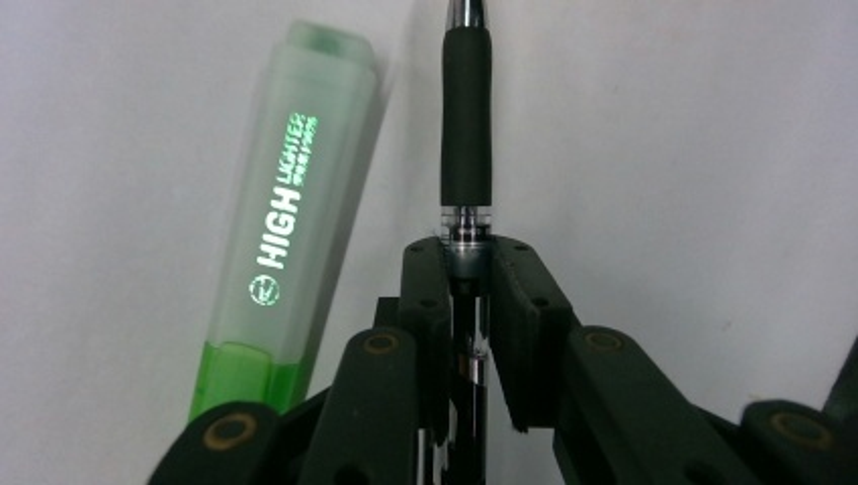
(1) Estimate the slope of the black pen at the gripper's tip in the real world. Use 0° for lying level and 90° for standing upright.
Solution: 4 degrees
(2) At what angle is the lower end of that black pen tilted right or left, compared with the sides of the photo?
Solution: right by 1 degree
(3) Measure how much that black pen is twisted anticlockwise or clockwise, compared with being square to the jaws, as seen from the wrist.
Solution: anticlockwise by 2 degrees
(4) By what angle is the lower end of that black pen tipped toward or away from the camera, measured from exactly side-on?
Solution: away by 11 degrees
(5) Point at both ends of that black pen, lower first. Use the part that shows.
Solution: (471, 484) and (463, 0)
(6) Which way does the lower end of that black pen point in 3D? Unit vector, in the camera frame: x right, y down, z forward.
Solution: [0.03, 0.99, 0.14]
